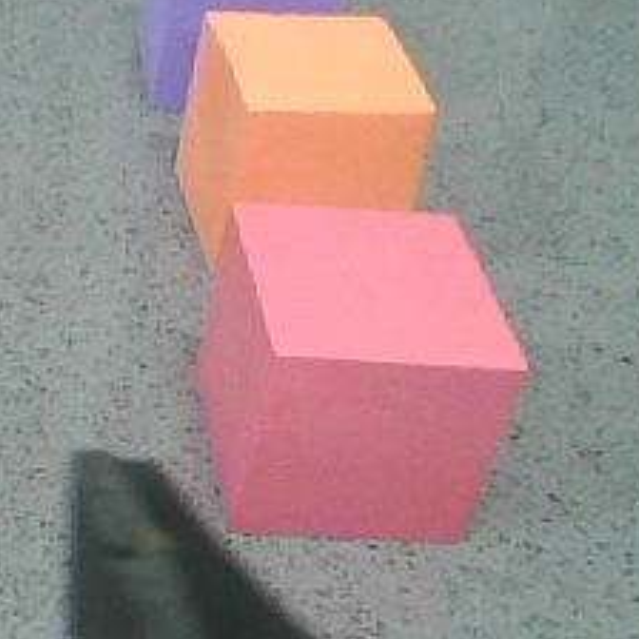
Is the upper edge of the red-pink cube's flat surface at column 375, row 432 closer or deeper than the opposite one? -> Closer.
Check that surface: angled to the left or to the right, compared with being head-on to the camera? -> Right.
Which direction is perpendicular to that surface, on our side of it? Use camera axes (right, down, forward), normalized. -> [0.17, 0.65, -0.74]
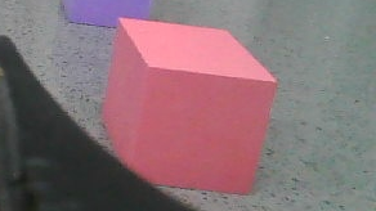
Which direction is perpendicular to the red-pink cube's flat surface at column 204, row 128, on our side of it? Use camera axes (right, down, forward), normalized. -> [0.26, 0.47, -0.84]
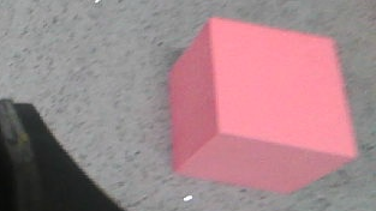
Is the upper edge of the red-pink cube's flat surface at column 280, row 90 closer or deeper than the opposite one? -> Deeper.
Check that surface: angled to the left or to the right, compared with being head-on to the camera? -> Right.
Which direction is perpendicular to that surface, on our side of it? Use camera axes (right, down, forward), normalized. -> [0.35, -0.40, -0.85]
